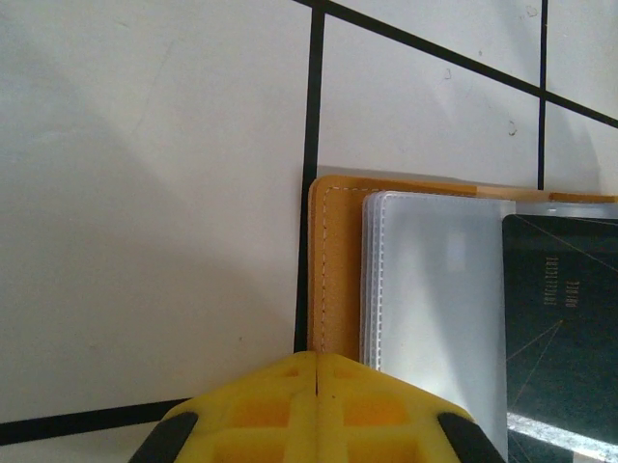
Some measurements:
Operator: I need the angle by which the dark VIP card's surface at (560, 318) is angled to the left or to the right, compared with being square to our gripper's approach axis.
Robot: To the left by 31 deg.
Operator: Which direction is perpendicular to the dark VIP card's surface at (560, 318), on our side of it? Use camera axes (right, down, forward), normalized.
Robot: x=-0.47, y=0.01, z=-0.88
